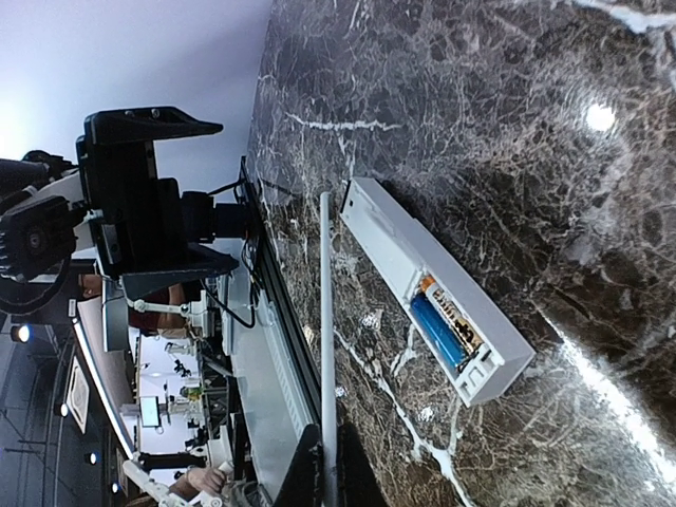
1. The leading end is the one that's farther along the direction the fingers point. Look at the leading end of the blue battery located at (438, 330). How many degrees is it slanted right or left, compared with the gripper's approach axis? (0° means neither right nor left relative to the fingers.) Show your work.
Ends: upper (414, 297); lower (461, 363)
Axis, lower to upper (right, down, forward): (-0.33, -0.56, 0.76)
Fingers: (-0.02, -0.43, 0.90)
Result: 18° left
